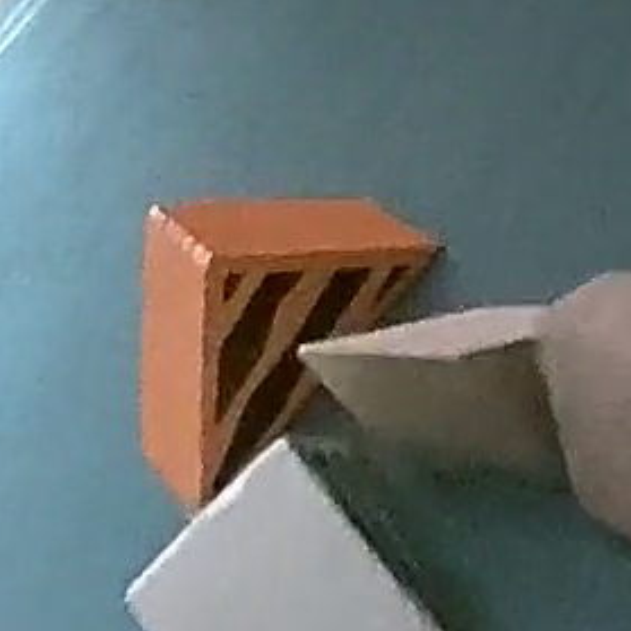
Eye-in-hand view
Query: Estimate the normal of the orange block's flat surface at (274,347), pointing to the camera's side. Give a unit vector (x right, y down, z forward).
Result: x=0.44, y=0.34, z=-0.83
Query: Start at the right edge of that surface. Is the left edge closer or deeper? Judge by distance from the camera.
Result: closer
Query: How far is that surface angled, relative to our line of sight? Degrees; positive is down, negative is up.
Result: 23
